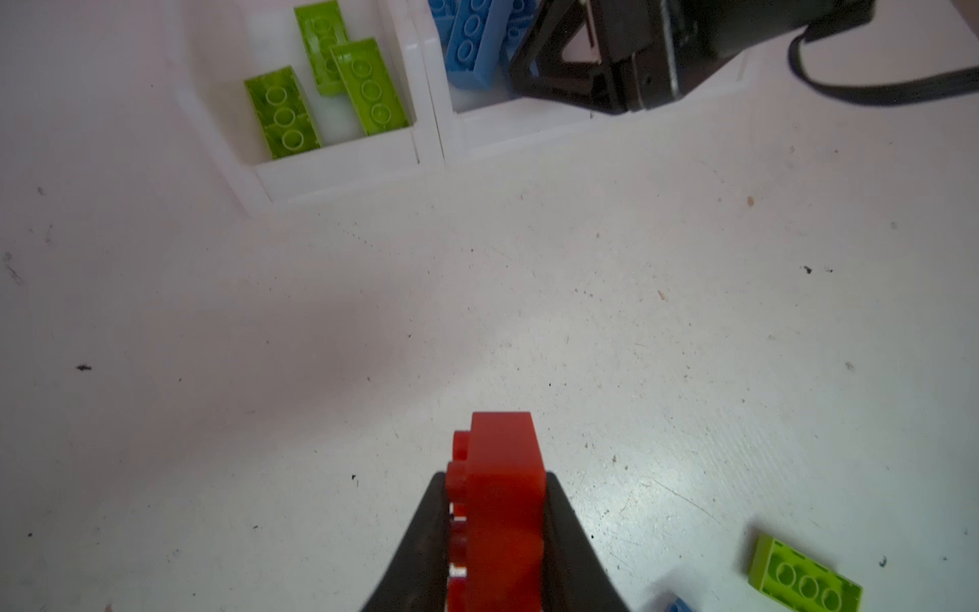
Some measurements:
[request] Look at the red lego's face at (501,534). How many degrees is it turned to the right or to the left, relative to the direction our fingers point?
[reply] 0 degrees
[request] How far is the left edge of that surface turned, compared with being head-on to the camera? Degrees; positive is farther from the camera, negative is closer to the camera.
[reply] -2
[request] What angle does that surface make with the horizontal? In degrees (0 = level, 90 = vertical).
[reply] 10 degrees
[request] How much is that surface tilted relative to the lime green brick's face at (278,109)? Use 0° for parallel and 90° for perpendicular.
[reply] 10 degrees
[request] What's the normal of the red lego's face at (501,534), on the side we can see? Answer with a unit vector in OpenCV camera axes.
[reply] (0.00, -0.01, -1.00)
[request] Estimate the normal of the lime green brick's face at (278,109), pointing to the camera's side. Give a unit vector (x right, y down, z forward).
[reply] (0.13, -0.14, -0.98)
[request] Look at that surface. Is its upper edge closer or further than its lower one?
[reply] further
